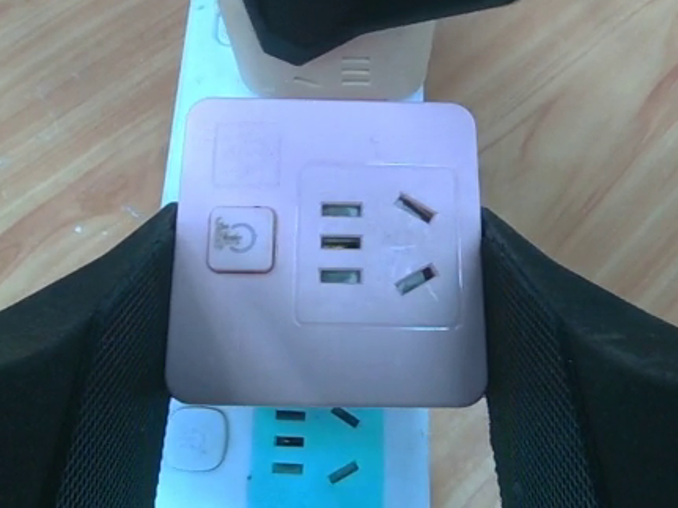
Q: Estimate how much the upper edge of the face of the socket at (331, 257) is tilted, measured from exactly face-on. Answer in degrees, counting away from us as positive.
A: 7
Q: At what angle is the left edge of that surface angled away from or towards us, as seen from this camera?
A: 1 degree towards us
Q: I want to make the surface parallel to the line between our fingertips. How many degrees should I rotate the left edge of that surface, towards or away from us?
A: turn it 2 degrees away from us
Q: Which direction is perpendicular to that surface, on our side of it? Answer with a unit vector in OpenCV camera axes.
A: (0.03, -0.12, -0.99)
